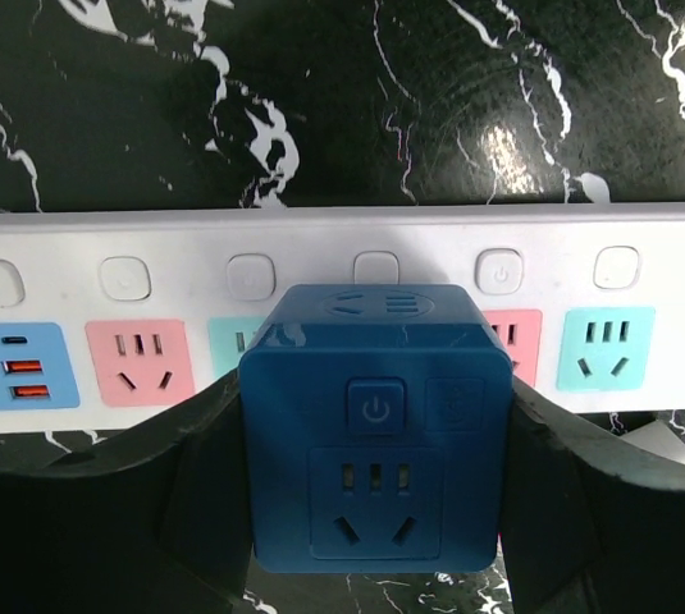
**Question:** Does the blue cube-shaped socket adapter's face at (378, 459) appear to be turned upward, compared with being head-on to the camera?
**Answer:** No

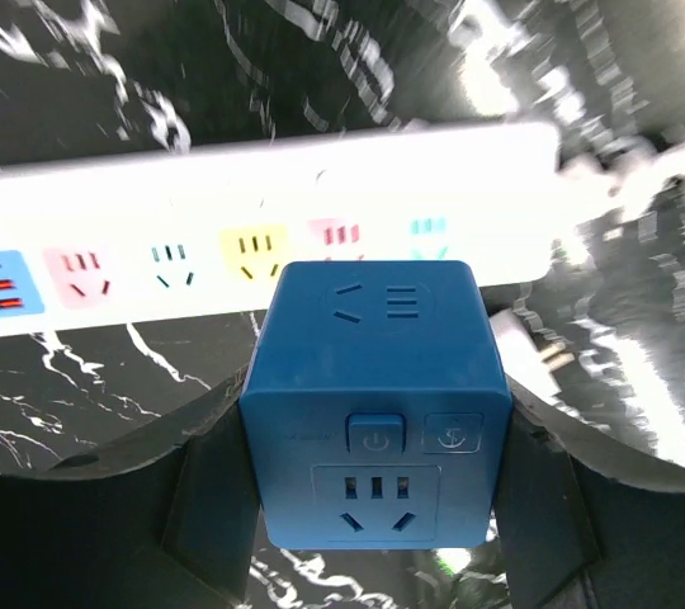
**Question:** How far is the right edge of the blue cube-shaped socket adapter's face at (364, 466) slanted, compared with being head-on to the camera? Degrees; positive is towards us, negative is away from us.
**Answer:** 2

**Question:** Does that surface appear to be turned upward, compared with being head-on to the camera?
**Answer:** No

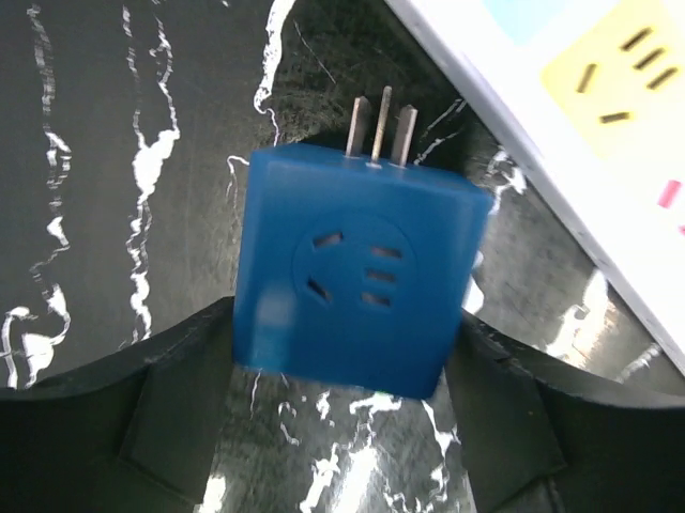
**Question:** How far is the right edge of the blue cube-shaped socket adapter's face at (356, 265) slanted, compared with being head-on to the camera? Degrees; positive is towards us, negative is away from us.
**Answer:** 2

